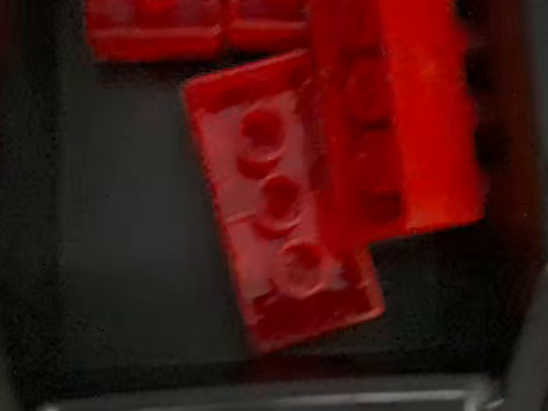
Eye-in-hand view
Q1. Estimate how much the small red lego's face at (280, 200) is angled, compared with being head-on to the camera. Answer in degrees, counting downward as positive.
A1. -6

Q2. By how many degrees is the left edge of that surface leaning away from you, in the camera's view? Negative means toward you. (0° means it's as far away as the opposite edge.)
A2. 2

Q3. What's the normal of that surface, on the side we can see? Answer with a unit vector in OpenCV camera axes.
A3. x=-0.04, y=-0.10, z=-0.99

